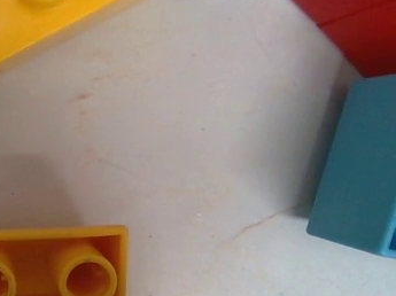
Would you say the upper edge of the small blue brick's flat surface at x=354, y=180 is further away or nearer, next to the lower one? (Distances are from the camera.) further away
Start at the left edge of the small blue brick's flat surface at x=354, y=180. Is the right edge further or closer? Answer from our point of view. closer
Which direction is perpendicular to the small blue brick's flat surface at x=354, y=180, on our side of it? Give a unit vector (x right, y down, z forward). x=-0.90, y=-0.21, z=-0.39
